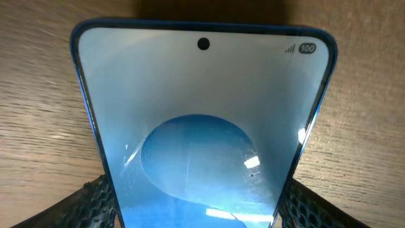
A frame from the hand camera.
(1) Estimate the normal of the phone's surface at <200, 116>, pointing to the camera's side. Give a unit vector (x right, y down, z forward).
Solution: (-0.01, 0.46, -0.89)
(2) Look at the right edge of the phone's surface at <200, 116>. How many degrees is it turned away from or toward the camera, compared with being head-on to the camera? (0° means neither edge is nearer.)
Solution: 1° toward the camera.
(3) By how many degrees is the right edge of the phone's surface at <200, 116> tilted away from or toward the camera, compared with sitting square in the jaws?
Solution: 0°.
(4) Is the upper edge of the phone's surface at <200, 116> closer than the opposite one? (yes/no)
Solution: Yes.
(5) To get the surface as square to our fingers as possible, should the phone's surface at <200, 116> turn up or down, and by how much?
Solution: Turn it 1° up.
